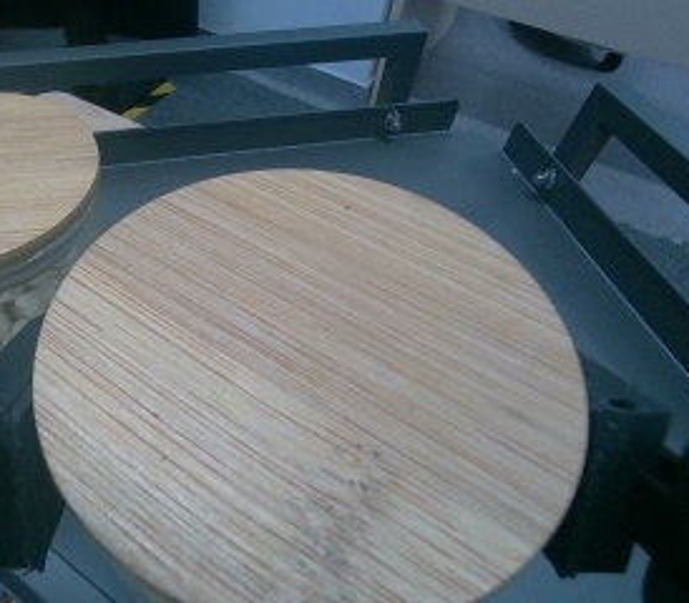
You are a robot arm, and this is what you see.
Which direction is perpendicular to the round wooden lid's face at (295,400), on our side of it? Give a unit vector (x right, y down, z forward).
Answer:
(0.14, -0.56, -0.82)
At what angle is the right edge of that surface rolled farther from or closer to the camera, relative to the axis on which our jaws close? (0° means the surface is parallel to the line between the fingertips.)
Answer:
2° closer to the camera.
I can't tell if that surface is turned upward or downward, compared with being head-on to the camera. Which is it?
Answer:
Upward.
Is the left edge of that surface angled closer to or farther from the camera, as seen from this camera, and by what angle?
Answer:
5° closer to the camera.
